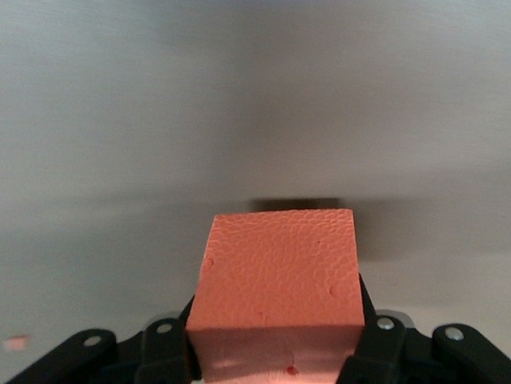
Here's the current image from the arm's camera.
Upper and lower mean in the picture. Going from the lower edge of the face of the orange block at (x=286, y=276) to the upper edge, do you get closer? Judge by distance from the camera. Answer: Nope
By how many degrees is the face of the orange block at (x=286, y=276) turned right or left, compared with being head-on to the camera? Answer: Left by 5 deg
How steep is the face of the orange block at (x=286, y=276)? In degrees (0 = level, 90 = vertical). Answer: 79 deg
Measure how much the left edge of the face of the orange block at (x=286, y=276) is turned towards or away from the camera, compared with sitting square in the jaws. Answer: Away by 1 deg
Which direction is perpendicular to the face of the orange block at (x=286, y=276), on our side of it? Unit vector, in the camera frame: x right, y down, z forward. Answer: [-0.11, -0.75, -0.65]
